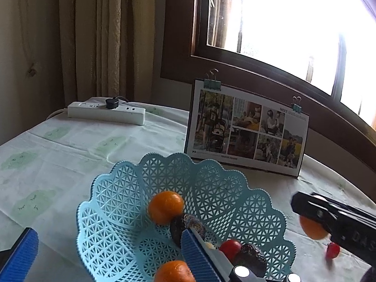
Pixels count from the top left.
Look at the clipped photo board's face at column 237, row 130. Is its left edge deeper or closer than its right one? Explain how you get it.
Normal (right, down, forward): x=0.21, y=0.16, z=-0.97
Result: Closer
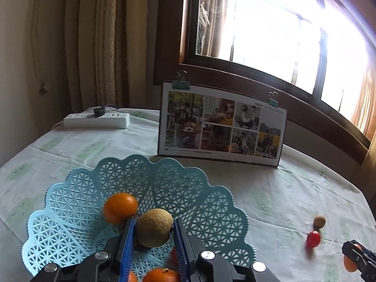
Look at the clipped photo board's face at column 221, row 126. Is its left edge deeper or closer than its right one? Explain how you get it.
Normal (right, down, forward): x=0.19, y=0.17, z=-0.97
Result: Closer
